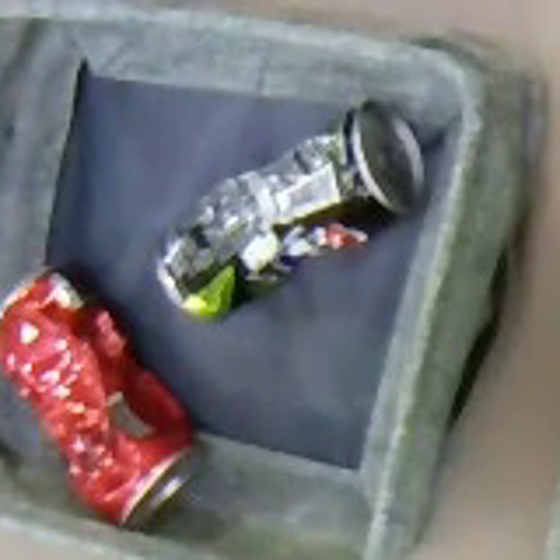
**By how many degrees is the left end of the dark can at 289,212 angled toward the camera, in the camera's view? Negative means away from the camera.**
-31

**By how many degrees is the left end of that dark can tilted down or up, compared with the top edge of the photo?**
29° down

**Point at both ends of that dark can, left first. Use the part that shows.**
163,285 and 419,146

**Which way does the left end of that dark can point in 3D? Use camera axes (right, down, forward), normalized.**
x=-0.77, y=0.36, z=0.52

